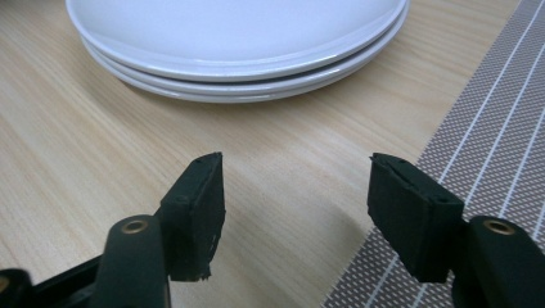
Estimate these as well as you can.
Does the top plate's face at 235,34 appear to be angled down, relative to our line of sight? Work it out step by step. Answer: Normal (right, down, forward): [0.01, -0.54, -0.84]
Result: Nope
